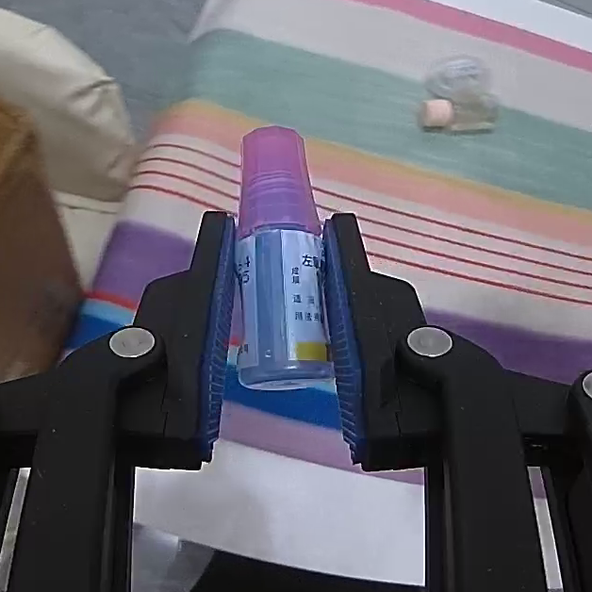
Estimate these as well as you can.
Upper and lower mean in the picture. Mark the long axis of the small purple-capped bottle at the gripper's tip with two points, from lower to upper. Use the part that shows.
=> <286, 388> and <271, 126>
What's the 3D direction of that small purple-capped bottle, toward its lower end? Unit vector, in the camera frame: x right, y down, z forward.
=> [0.07, 0.92, -0.38]
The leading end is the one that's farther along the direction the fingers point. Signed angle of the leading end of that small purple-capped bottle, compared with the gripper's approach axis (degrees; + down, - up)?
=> -31
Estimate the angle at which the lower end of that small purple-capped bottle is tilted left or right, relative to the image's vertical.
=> Right by 3 deg.
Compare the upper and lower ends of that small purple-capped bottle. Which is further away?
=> The upper end.
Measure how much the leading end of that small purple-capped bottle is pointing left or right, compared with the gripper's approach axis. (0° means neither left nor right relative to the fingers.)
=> Left by 3 deg.
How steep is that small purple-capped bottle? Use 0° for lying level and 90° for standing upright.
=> 1 deg.
